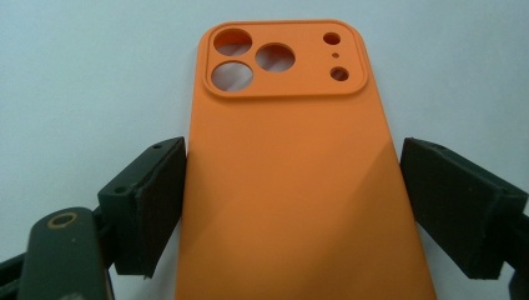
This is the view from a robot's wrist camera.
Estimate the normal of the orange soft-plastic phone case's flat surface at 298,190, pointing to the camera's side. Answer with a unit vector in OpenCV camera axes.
[-0.02, -0.39, -0.92]
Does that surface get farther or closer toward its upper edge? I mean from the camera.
farther
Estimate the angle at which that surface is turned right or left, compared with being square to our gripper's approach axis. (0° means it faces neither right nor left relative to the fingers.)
1° left
